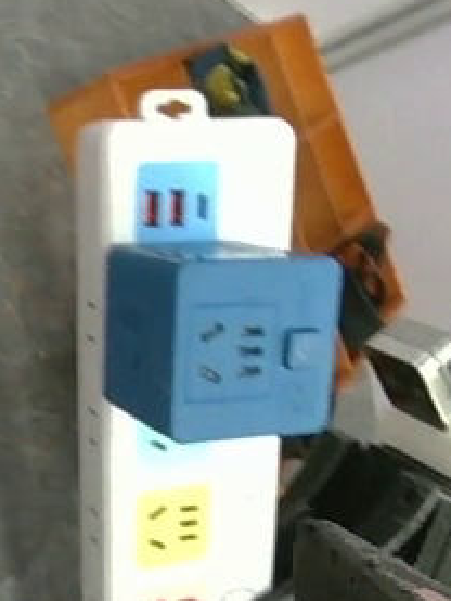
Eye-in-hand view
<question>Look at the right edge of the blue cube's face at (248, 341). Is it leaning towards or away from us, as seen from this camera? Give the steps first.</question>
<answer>Normal (right, down, forward): x=0.44, y=0.14, z=-0.89
Result: away</answer>
